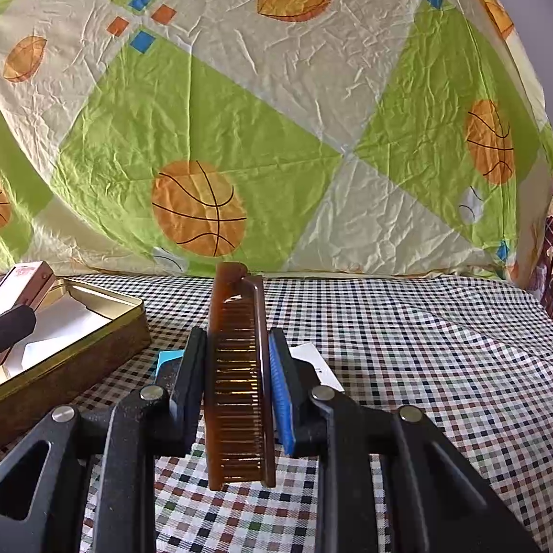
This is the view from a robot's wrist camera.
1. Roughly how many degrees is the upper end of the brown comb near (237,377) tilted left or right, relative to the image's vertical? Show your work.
Ends: upper (238,262); lower (236,490)
Result: 0°
